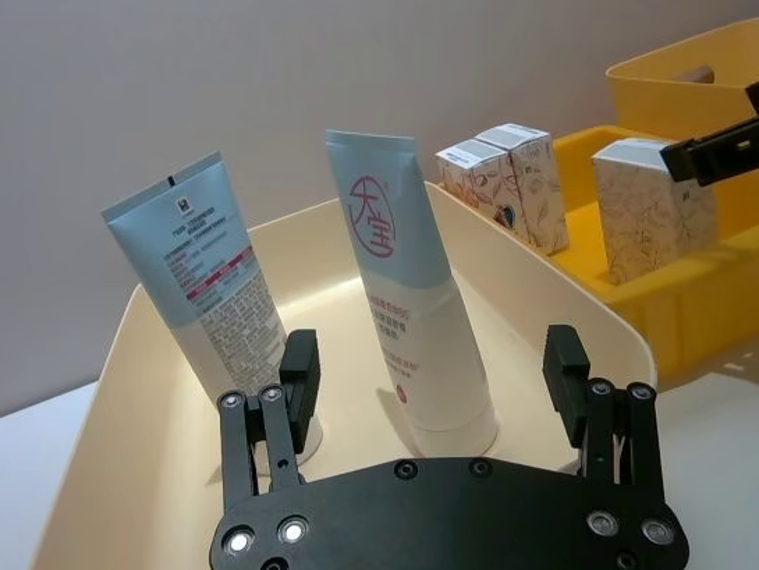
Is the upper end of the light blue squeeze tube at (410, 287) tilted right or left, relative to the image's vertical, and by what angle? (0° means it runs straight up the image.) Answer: 15 degrees left
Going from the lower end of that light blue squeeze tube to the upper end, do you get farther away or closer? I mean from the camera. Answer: closer
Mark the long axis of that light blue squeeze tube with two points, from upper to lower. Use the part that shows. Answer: (365, 121) and (458, 460)
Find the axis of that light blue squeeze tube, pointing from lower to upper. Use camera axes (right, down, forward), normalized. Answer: x=-0.27, y=-0.89, z=-0.37
